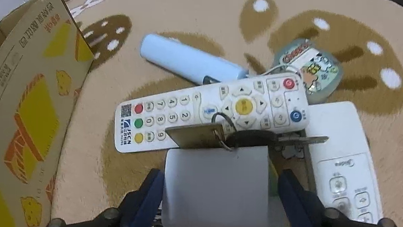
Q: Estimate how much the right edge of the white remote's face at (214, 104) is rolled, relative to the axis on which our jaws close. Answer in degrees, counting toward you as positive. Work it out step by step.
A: Normal (right, down, forward): [-0.25, -0.31, -0.92]
Line between the fingertips: [1.00, 0.00, -0.09]
Result: 10
